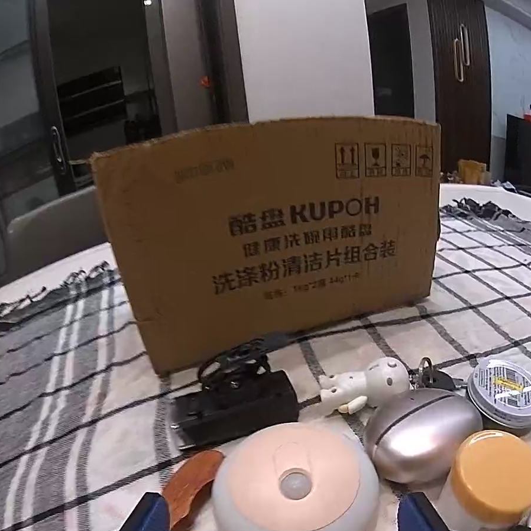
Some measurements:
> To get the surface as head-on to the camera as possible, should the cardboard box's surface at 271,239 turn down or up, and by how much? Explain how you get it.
Normal (right, down, forward): (0.32, 0.32, -0.89)
Result: Turn it up by 16°.
